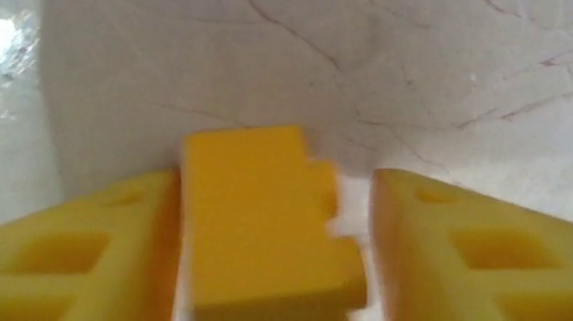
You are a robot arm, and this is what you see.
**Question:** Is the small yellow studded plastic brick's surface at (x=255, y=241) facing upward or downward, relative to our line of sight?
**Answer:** Up

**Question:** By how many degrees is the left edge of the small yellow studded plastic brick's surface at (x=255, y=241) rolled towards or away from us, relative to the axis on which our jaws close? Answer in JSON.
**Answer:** {"direction": "none", "degrees": 0}

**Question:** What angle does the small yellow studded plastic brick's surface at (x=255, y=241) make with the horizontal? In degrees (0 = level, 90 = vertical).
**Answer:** 84°

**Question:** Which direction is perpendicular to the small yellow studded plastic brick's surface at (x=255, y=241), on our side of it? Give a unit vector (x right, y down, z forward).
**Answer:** x=0.02, y=-0.69, z=-0.73

